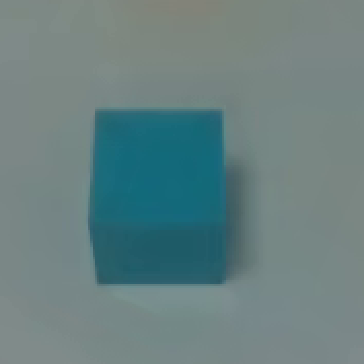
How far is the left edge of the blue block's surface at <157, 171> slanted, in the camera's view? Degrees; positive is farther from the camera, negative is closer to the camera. -1
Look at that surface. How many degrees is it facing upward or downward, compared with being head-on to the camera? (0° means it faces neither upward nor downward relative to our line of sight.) 30° upward
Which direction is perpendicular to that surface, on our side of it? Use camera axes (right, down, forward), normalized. x=0.04, y=-0.49, z=-0.87
